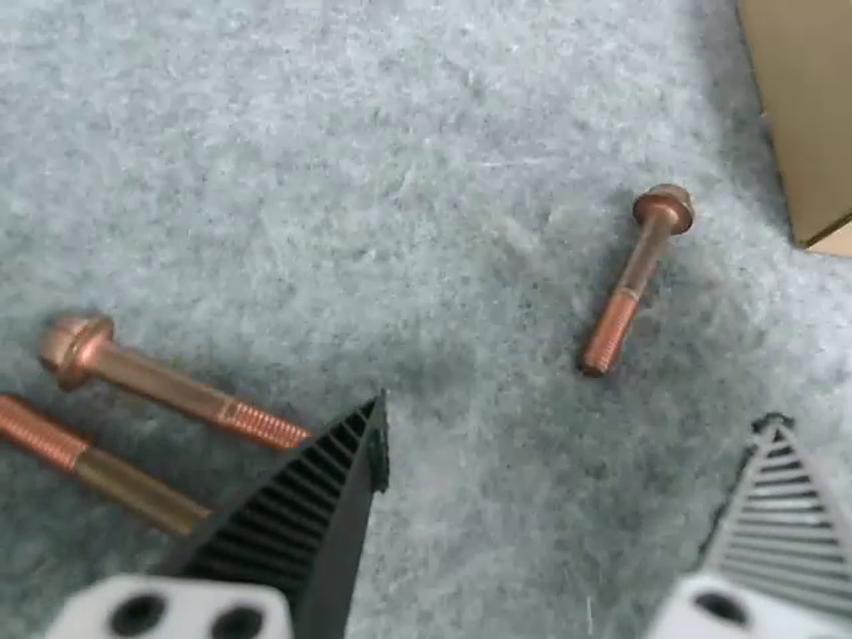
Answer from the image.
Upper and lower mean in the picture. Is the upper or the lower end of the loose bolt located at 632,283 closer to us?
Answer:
lower
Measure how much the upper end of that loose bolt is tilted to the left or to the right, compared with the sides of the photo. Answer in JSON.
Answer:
{"direction": "right", "degrees": 24}
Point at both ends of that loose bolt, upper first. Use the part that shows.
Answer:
675,186 and 591,375
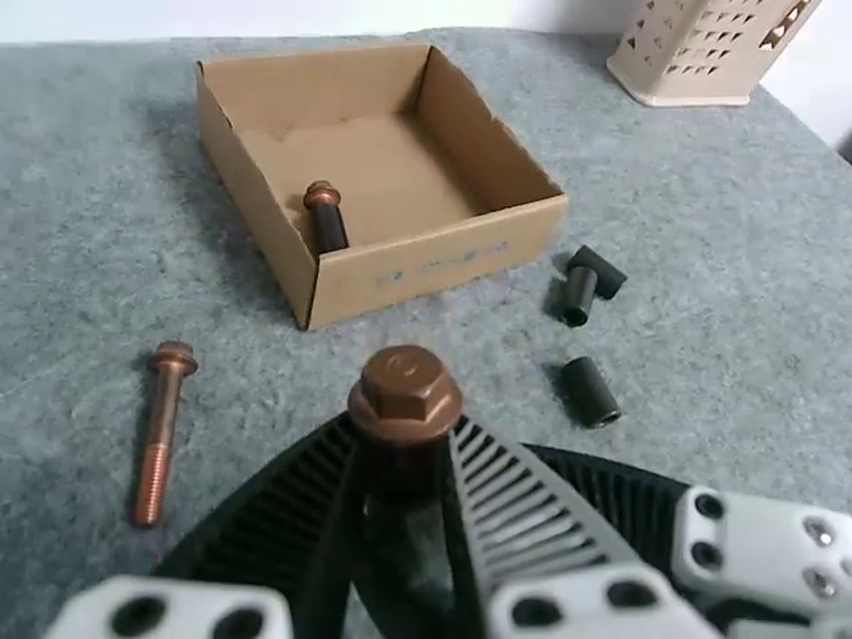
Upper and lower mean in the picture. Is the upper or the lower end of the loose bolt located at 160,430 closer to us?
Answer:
lower
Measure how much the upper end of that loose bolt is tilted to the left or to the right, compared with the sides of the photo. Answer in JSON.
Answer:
{"direction": "right", "degrees": 10}
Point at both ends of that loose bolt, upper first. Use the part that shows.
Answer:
176,341 and 144,526
